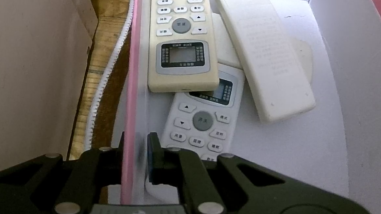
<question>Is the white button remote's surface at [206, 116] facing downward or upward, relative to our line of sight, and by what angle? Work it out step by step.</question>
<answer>Normal (right, down, forward): [0.14, -0.29, -0.95]
Result: 15 deg up</answer>
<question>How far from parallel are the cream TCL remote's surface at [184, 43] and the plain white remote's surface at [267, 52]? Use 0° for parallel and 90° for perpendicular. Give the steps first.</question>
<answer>Normal (right, down, forward): [0.07, -0.31, -0.95]
Other normal: [0.08, -0.30, -0.95]
Result: 1 deg</answer>
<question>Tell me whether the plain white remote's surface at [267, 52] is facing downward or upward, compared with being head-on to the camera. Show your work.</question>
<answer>Normal (right, down, forward): [0.08, -0.30, -0.95]
Result: Up</answer>
